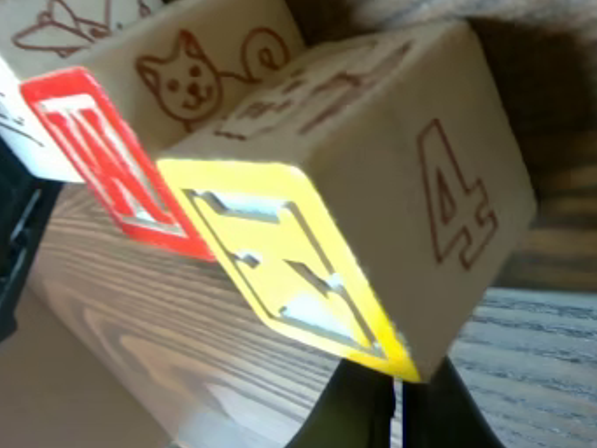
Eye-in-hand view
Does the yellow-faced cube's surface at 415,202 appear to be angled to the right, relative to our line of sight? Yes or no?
Yes
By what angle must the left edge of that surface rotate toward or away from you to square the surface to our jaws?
Turn it 45 deg away from me
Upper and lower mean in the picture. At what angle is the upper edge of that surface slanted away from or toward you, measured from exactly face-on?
6 deg toward me
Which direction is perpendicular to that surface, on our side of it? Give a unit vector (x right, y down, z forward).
x=0.58, y=0.11, z=-0.81
